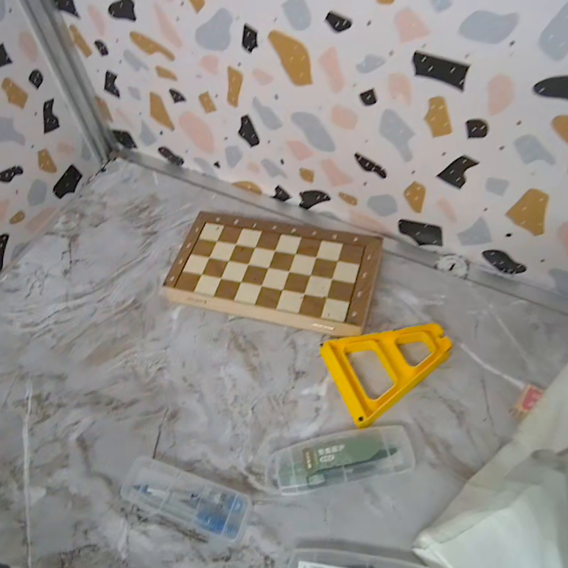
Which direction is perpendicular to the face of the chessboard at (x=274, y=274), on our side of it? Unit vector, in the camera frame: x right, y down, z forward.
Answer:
[-0.12, -0.61, -0.78]
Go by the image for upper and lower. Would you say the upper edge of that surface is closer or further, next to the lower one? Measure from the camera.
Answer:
Further.
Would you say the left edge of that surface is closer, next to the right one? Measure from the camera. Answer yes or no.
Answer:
No.
